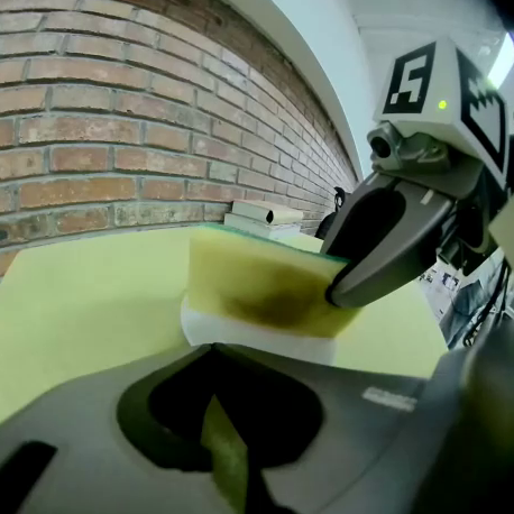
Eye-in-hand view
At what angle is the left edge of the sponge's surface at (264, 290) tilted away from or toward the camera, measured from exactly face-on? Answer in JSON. {"direction": "toward", "degrees": 4}
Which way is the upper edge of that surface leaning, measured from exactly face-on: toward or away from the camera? toward
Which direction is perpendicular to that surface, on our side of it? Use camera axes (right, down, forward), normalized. x=0.04, y=0.49, z=-0.87
